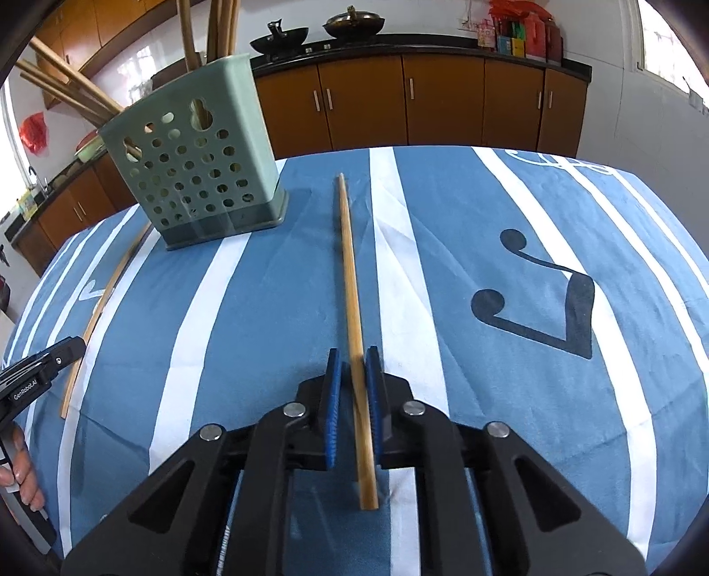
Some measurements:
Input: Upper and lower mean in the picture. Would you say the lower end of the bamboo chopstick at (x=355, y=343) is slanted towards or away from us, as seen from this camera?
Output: Towards.
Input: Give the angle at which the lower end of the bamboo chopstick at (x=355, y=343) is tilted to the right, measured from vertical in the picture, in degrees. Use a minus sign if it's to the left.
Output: 5
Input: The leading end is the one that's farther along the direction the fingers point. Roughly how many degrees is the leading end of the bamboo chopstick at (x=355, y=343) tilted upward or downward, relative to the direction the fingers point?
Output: 35° up.
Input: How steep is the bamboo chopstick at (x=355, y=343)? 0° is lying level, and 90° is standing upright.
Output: 1°.
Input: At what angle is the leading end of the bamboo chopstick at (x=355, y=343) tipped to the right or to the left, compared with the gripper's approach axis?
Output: 5° left.
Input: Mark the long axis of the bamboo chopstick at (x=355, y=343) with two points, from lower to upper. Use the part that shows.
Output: (x=370, y=510) and (x=341, y=173)
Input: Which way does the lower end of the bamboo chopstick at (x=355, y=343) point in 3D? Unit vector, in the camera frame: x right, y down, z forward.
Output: (0.07, 0.76, -0.65)
